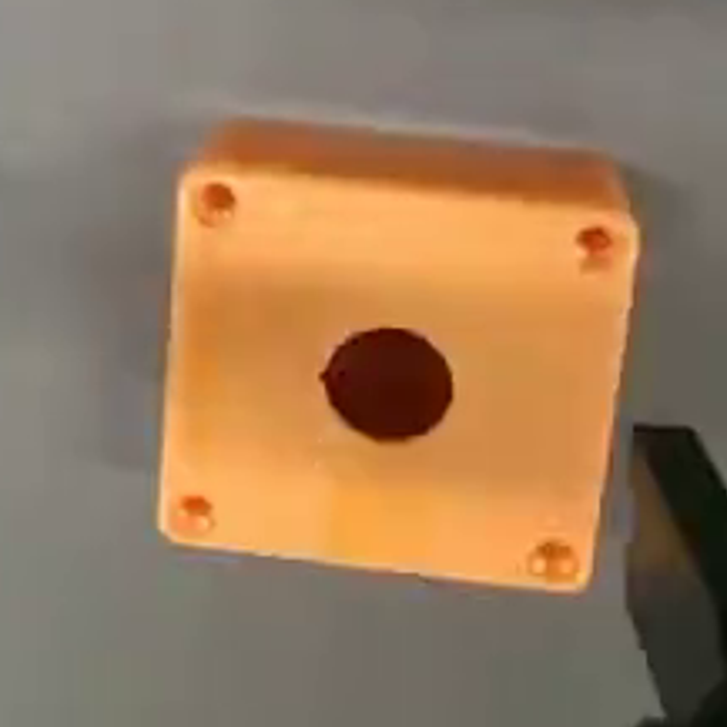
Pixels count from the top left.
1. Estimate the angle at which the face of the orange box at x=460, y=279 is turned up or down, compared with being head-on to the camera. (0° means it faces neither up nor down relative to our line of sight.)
21 degrees down.
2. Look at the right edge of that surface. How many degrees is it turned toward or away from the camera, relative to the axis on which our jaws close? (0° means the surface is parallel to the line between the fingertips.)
4 degrees toward the camera.
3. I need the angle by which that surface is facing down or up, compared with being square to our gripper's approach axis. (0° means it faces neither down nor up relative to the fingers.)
3 degrees down.
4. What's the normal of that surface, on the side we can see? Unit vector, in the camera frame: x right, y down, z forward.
(-0.06, 0.42, -0.91)
